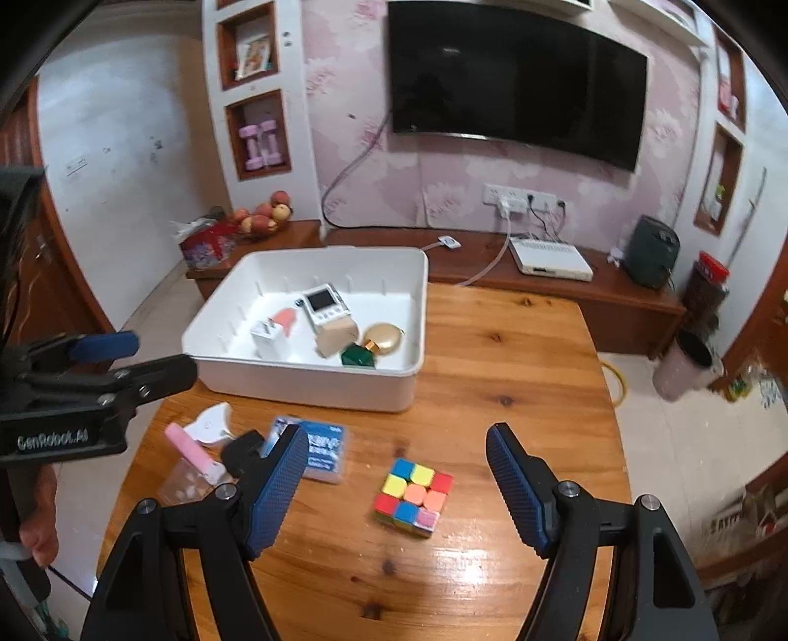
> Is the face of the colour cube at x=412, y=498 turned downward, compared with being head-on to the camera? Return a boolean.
false
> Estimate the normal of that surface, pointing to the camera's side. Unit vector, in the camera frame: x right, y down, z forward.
x=-0.05, y=-0.74, z=-0.67
